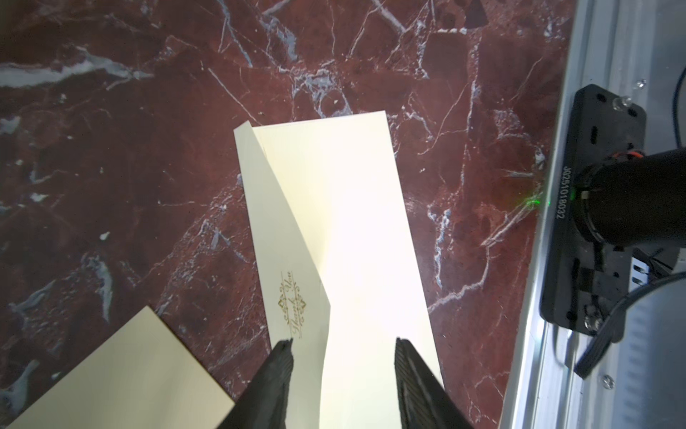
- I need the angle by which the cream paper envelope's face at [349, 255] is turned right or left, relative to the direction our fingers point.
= 13° right
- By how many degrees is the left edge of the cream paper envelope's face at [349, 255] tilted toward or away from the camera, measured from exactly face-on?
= 13° toward
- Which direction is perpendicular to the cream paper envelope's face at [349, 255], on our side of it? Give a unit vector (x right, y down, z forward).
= (0.19, -0.09, -0.98)
